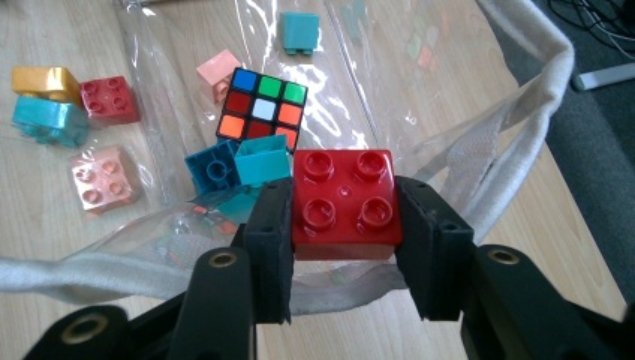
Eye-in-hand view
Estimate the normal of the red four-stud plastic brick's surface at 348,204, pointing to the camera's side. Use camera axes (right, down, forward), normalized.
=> [-0.03, -0.52, -0.85]
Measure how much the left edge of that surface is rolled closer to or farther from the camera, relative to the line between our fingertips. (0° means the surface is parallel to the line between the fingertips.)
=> Farther from the camera by 2 deg.
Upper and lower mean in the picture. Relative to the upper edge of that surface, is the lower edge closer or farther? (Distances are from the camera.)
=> Closer.
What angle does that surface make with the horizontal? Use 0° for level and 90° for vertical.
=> 23 deg.
